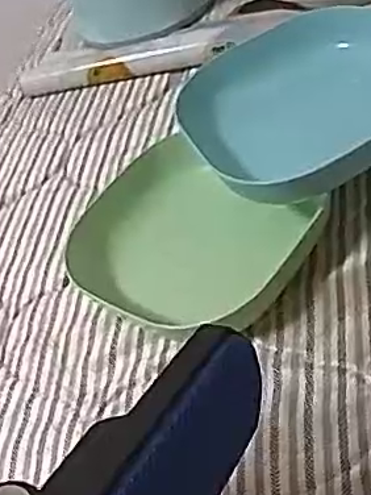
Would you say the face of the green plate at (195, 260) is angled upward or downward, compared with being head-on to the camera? Up.
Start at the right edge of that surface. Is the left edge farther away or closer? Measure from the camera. Farther away.
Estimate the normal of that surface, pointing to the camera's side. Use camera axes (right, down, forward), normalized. x=-0.41, y=-0.65, z=-0.64
